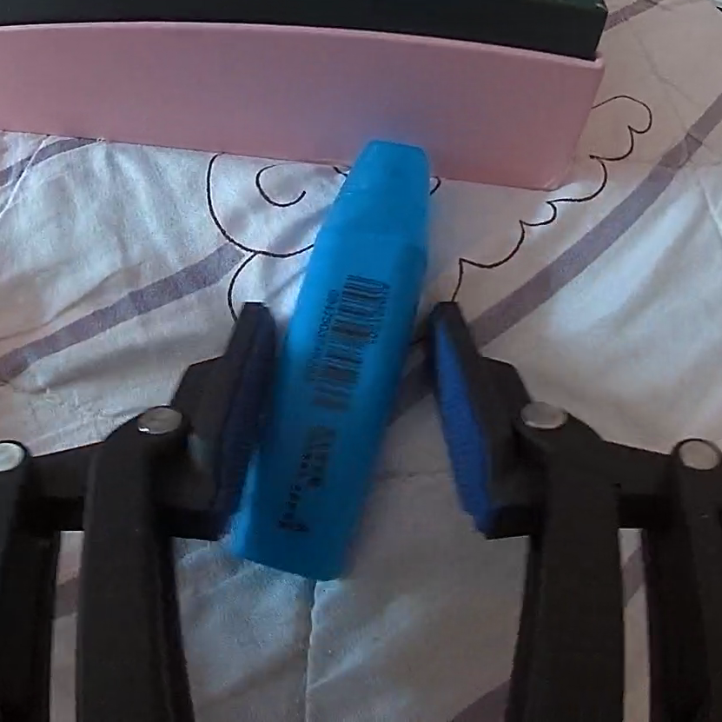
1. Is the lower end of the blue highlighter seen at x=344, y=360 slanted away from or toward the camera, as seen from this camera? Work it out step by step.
Ends: lower x=292, y=573; upper x=392, y=141
Axis, upper to lower (right, down, forward): (-0.20, 0.95, -0.22)
Result: toward
